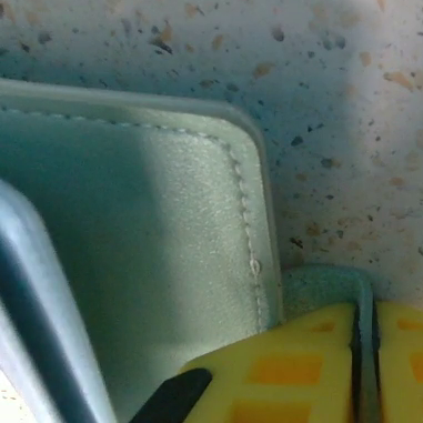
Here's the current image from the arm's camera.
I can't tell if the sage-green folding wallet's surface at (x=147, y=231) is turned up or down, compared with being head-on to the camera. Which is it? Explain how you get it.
Normal (right, down, forward): x=-0.39, y=0.51, z=-0.76
Result: down
